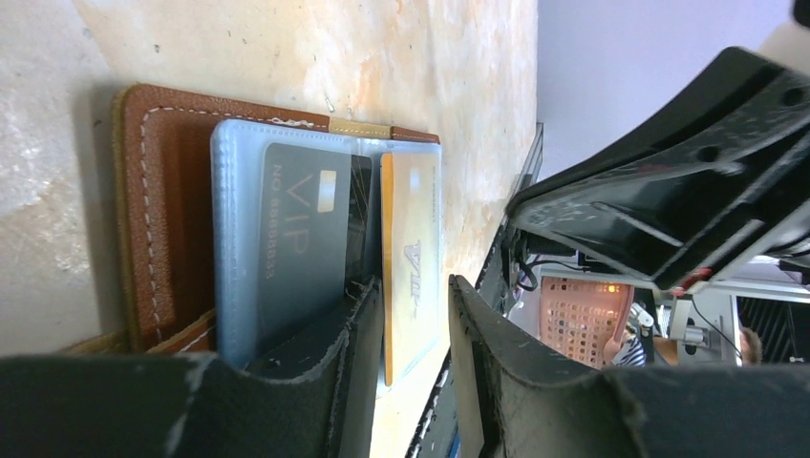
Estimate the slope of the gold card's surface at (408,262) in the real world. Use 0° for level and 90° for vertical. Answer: 1°
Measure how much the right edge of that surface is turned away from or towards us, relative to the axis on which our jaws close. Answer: 67° away
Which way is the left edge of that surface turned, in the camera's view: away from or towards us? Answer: towards
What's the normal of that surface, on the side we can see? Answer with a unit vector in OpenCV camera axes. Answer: x=0.91, y=0.06, z=-0.41
